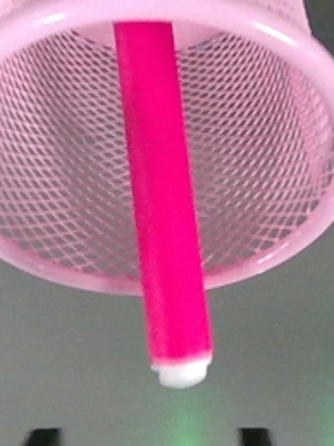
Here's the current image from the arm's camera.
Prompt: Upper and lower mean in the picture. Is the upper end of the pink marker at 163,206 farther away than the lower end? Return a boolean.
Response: True

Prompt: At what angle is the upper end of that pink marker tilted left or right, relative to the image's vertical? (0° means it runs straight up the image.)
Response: 7 degrees left.

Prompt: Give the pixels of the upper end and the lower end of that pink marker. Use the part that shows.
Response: 140,20 and 186,387

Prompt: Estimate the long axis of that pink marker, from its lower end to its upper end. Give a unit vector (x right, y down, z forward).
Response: x=-0.12, y=-0.98, z=0.13

